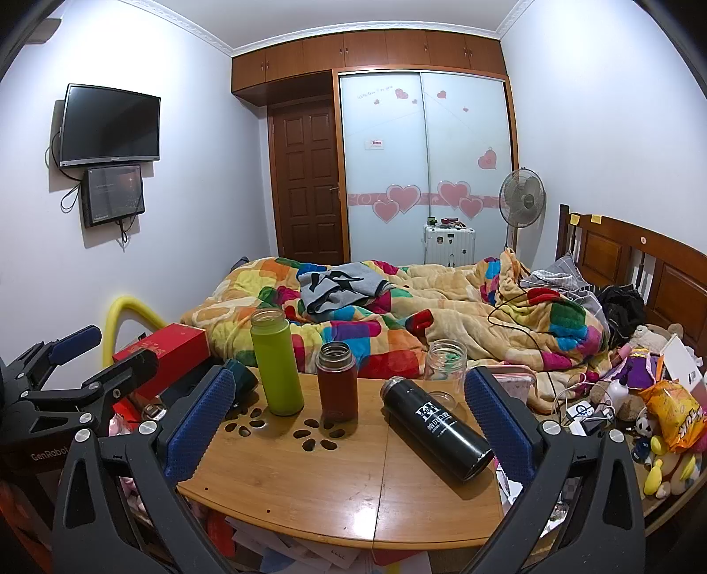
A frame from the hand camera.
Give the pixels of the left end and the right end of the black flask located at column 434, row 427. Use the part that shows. column 385, row 382 and column 483, row 470
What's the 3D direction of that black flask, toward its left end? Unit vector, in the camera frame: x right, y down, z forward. x=-0.45, y=-0.24, z=0.86
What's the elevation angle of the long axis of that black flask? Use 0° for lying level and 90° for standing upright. 1 degree
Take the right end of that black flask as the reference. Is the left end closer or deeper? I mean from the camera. deeper
